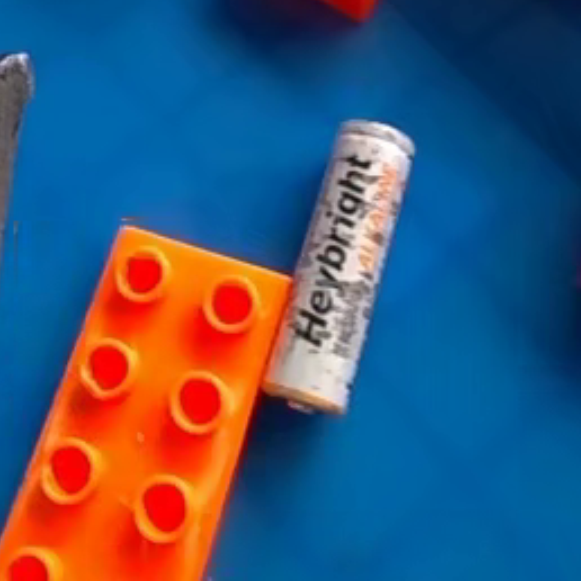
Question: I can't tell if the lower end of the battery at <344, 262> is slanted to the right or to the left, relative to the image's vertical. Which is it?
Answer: left

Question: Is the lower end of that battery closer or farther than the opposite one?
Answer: closer

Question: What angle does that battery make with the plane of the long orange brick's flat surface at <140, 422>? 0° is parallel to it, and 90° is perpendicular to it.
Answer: 1 degree

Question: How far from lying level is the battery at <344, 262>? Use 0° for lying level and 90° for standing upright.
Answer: 2 degrees

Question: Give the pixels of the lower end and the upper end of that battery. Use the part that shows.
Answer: <301, 408> and <384, 124>

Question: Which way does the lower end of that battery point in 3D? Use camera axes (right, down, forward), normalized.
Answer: (-0.31, 0.94, -0.14)

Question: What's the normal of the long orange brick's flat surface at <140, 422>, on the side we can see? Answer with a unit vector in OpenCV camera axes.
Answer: (-0.02, -0.17, -0.99)

